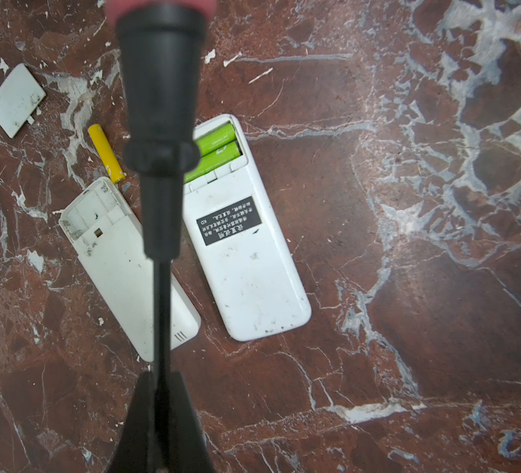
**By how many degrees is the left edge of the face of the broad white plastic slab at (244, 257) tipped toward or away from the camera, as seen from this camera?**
0°

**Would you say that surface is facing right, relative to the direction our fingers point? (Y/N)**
N

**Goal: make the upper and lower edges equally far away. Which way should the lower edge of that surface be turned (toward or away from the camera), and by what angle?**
Turn it toward the camera by 11°

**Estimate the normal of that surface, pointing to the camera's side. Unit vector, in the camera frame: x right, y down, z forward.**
[0.05, 0.12, -0.99]

